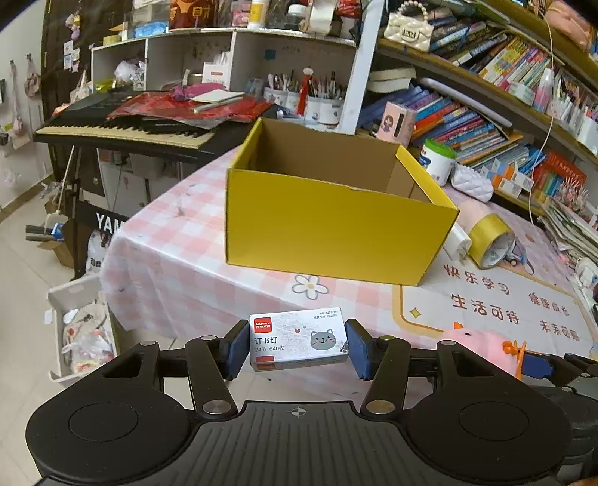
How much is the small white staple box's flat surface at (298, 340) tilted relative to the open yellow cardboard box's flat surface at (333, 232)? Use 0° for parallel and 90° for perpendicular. 84 degrees
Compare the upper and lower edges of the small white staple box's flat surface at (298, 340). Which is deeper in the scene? upper
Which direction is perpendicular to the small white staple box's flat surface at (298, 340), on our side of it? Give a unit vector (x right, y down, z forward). x=-0.01, y=-0.71, z=-0.71
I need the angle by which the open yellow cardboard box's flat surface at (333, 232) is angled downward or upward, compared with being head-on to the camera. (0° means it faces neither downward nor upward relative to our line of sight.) down by 37 degrees
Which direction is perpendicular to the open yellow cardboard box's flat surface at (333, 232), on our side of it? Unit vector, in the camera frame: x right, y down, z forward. x=0.01, y=0.63, z=-0.78
